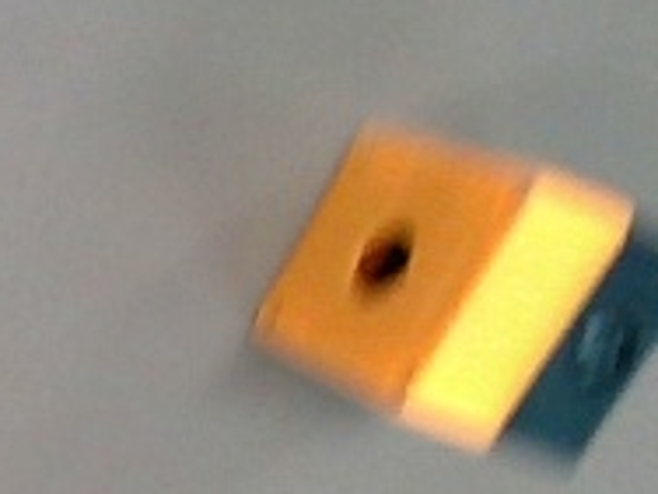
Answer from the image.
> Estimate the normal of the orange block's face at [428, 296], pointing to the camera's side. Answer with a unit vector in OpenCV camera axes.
x=-0.69, y=-0.34, z=-0.64
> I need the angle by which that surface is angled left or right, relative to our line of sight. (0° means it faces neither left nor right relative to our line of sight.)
Left by 44 degrees.
